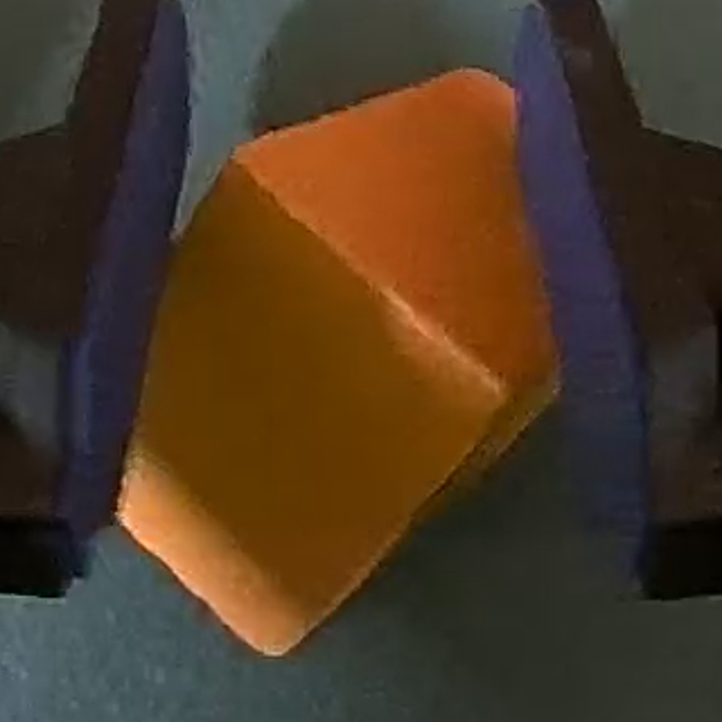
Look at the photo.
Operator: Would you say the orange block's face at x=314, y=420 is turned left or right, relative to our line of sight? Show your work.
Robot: Normal (right, down, forward): [-0.49, 0.33, -0.80]
Result: left
